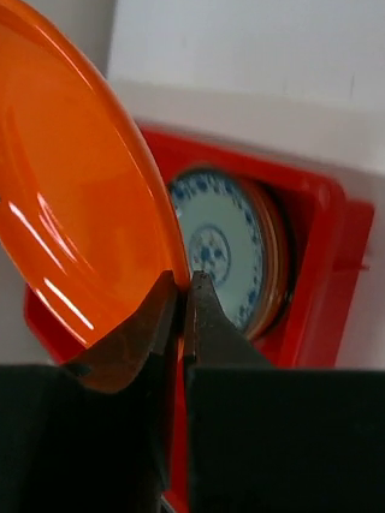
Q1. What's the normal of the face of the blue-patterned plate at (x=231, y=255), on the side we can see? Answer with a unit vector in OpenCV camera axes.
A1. [-0.82, 0.06, -0.57]

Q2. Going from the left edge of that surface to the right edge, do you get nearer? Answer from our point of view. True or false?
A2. true

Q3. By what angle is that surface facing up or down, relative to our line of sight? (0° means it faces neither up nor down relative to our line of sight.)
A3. 6° down

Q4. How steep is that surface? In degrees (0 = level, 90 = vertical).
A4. 4°

